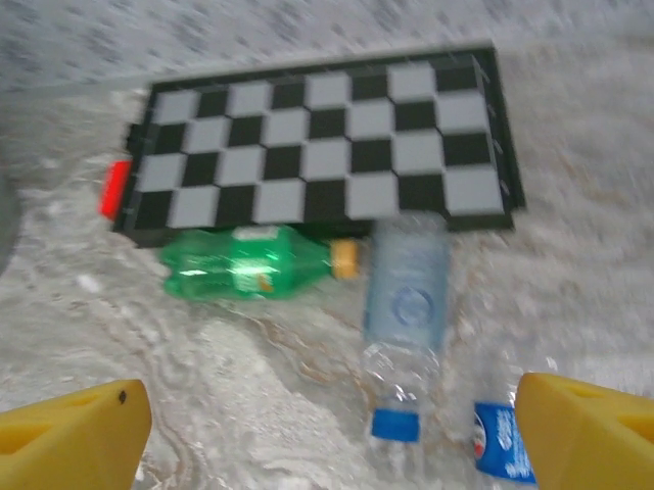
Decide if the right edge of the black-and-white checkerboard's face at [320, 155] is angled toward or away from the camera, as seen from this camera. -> Toward the camera.
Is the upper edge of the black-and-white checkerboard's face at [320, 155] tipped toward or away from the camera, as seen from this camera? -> Away from the camera.
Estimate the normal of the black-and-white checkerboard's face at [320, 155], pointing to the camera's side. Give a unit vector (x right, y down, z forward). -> x=-0.17, y=-0.40, z=-0.90
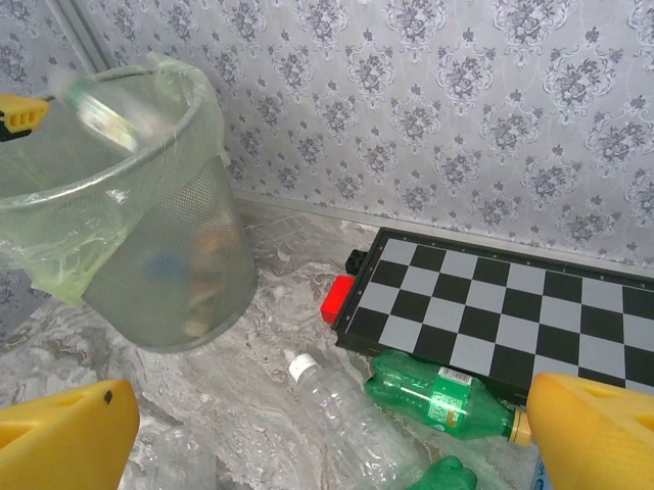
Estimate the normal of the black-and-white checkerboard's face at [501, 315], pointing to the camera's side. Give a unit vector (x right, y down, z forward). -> x=-0.16, y=-0.69, z=-0.71
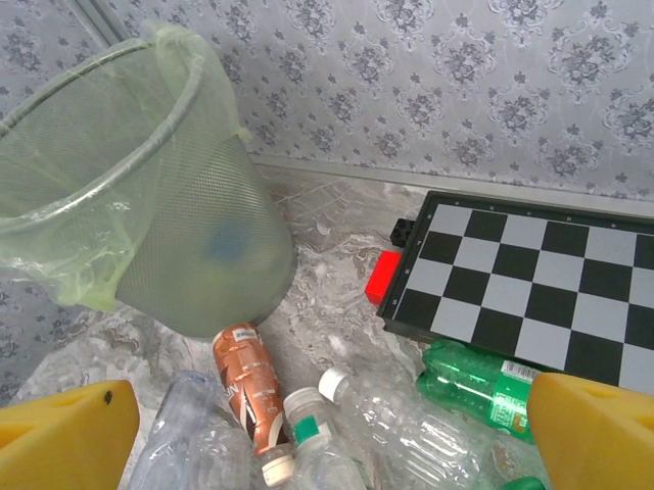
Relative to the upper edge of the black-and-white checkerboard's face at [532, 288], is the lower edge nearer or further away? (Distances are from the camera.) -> Nearer.
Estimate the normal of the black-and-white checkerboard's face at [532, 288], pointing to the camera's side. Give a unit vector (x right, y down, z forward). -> x=-0.31, y=-0.57, z=-0.76
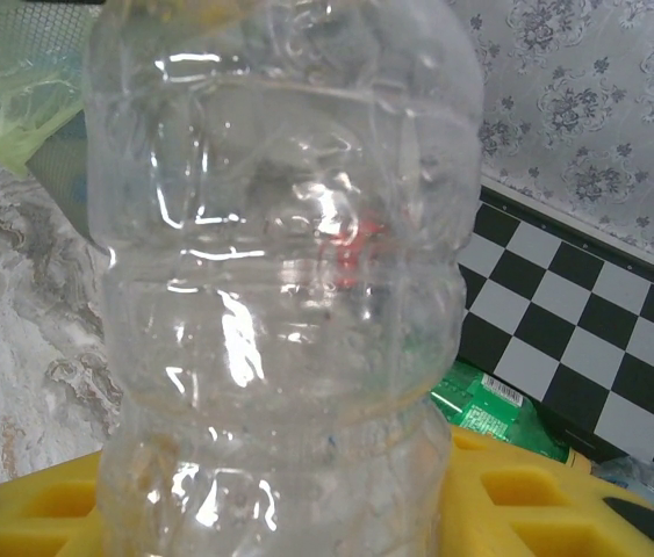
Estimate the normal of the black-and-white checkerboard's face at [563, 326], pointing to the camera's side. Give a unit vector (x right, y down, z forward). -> x=0.05, y=-0.51, z=-0.86
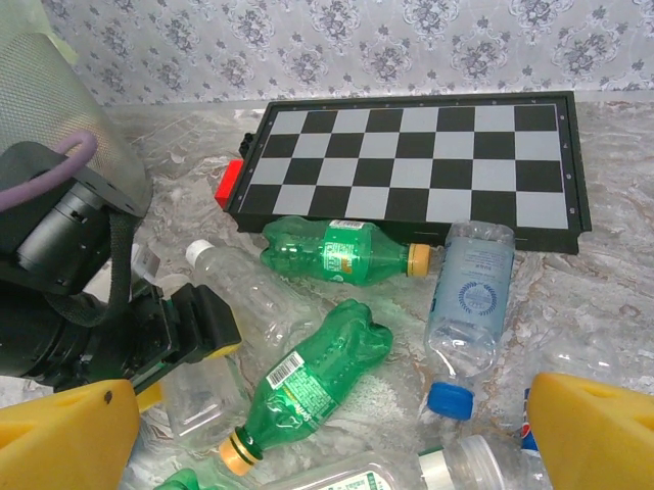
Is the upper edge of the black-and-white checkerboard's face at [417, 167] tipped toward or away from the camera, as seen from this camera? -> Away from the camera.
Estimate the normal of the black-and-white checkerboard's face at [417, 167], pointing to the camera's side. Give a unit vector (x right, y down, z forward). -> x=-0.22, y=-0.53, z=-0.82
